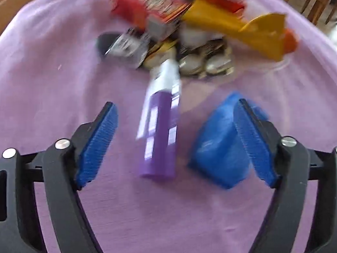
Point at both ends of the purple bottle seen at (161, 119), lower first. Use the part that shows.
(157, 179) and (166, 58)
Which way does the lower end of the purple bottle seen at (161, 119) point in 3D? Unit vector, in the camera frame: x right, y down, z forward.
(-0.05, 0.92, -0.38)
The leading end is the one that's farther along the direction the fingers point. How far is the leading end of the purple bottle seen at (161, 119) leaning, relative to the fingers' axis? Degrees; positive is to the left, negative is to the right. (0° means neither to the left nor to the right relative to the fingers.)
-2
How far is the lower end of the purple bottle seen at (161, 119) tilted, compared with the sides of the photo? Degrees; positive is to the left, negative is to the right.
4
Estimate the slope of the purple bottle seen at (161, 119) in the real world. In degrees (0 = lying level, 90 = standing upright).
0 deg
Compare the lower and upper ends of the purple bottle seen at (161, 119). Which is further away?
upper
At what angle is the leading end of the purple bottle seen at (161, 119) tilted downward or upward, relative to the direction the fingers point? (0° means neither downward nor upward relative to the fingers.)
31 deg up
